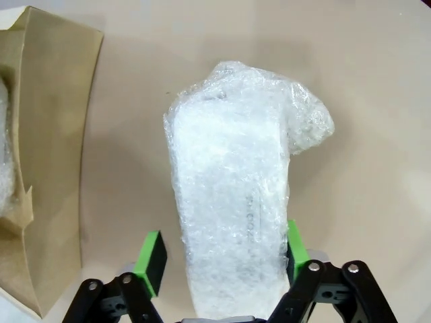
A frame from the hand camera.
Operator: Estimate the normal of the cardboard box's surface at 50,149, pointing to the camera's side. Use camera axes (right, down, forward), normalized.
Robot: x=0.96, y=0.27, z=0.03
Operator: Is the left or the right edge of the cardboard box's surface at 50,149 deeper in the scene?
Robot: Right.
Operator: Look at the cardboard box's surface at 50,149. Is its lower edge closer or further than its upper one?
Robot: Further.
